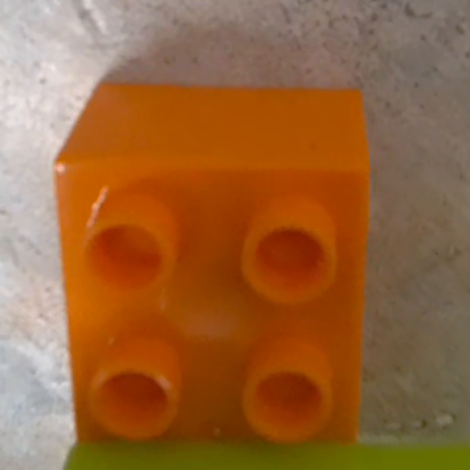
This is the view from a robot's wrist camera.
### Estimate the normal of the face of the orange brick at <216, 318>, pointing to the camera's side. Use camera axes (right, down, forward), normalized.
(-0.09, 0.37, -0.92)

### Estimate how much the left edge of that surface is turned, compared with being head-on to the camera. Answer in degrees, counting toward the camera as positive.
-7

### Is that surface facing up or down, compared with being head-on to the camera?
Down.

